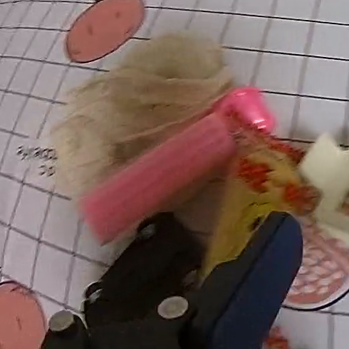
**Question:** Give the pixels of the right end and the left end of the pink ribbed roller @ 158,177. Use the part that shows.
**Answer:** 229,126 and 91,229

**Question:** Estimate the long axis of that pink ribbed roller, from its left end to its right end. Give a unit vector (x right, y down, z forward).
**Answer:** [0.80, -0.56, 0.21]

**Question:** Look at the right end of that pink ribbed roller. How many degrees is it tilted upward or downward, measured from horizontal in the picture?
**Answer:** 37° upward

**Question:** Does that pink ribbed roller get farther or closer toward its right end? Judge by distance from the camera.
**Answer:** Farther

